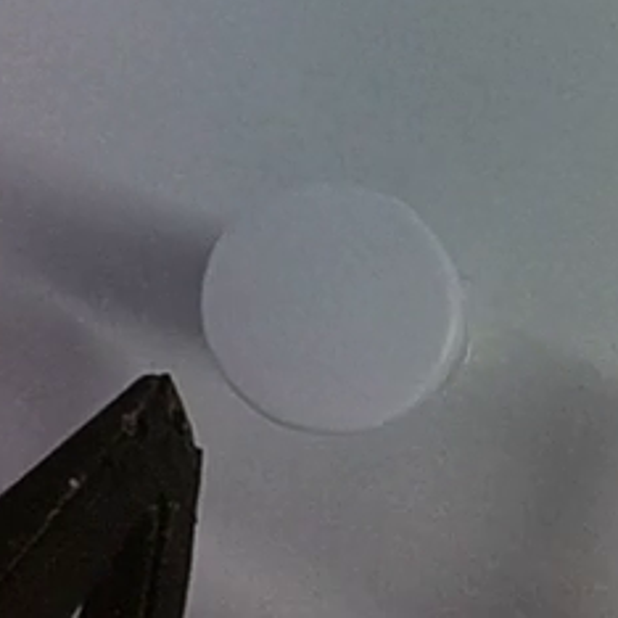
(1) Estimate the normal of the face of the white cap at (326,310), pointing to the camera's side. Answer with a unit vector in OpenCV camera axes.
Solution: (-0.14, -0.03, -0.99)
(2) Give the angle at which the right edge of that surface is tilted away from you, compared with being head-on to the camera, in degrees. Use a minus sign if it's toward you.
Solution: -7
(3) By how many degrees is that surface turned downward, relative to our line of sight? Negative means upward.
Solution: -1
